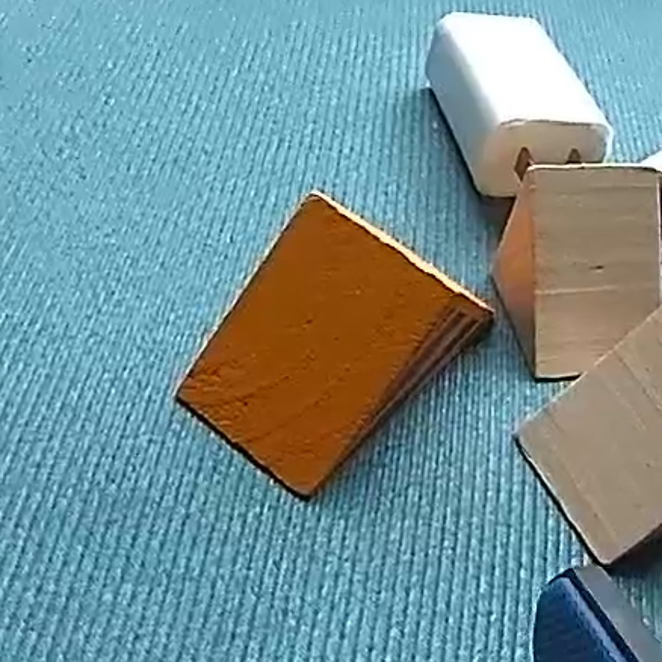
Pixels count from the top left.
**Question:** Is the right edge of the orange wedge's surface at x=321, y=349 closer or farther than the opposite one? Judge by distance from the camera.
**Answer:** closer

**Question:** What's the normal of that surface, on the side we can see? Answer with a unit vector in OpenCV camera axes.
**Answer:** x=-0.26, y=-0.03, z=-0.97

